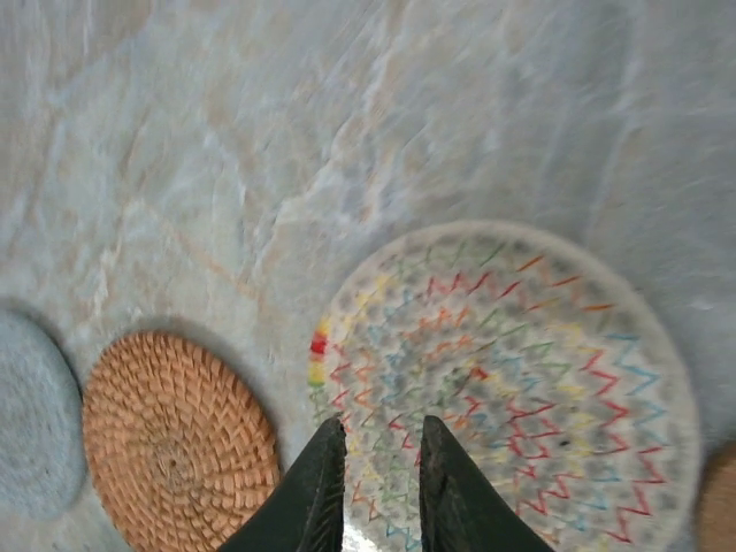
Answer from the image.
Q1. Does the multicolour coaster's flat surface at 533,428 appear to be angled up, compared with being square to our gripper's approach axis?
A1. Yes.

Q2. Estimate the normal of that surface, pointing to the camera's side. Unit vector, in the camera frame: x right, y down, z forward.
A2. x=-0.41, y=-0.02, z=-0.91

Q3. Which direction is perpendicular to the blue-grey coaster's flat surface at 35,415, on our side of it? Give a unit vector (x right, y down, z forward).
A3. x=-0.41, y=0.12, z=-0.90

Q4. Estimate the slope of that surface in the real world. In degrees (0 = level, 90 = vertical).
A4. 2°.

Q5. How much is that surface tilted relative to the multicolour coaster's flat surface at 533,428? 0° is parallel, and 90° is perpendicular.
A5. 8°.

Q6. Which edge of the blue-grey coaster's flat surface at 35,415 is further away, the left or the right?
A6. The left edge.

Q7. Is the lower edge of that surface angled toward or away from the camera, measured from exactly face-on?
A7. Away from the camera.

